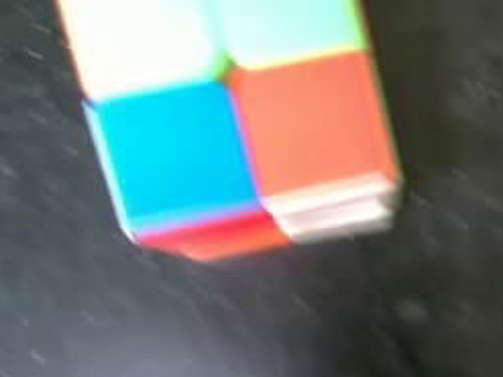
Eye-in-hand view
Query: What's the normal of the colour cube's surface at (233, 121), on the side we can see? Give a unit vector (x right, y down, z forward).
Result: x=-0.19, y=-0.21, z=-0.96
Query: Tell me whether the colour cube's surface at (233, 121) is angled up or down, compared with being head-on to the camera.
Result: up
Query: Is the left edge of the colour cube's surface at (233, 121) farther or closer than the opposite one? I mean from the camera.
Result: farther
